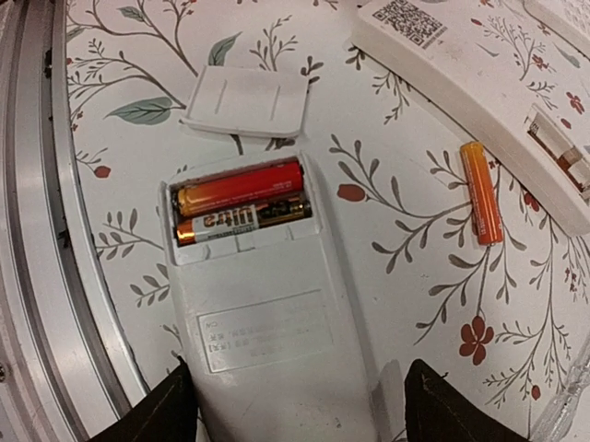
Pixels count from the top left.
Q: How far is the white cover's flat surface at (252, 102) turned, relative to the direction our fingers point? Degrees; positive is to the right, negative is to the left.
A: 4
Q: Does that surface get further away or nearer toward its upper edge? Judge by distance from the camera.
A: further away
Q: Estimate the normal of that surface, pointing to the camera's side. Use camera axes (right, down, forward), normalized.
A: (0.03, -0.26, -0.96)
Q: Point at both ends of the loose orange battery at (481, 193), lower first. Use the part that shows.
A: (491, 244) and (468, 142)
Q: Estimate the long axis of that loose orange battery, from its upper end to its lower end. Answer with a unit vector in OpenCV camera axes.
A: (0.07, 0.97, -0.23)
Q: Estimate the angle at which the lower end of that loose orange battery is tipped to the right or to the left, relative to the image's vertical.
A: 13° to the right
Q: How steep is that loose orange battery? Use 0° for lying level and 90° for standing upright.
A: 0°
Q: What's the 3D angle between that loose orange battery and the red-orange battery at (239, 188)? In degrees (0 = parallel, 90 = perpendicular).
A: 80°
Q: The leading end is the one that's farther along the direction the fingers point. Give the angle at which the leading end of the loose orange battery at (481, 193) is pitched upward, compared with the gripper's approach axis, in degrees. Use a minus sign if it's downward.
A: 51
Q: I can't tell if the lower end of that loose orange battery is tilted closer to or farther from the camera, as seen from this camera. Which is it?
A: closer to the camera
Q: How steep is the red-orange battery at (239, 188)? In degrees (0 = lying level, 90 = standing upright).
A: 1°
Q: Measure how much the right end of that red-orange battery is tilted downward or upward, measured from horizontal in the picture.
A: 14° upward
